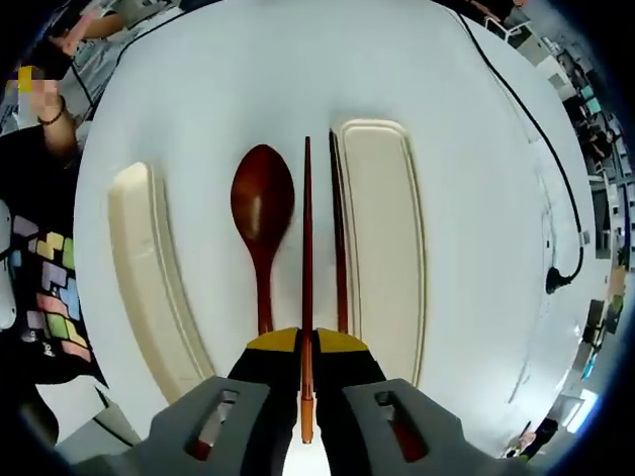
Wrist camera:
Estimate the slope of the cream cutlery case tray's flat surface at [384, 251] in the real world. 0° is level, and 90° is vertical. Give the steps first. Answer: Normal (right, down, forward): (0.05, -0.03, -1.00)
Up: (0.06, -0.03, -1.00)
Result: 0 deg
